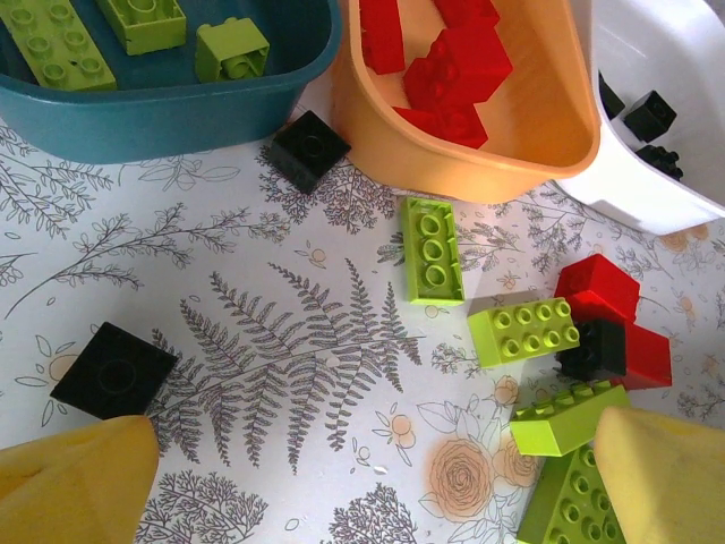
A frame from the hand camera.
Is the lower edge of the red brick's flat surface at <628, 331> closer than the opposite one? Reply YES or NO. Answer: YES
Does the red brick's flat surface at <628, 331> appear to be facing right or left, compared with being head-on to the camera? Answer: right
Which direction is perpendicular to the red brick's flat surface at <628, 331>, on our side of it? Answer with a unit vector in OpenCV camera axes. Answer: [0.37, -0.31, -0.87]
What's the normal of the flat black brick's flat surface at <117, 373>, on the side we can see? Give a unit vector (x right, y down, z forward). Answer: [0.36, -0.32, -0.88]
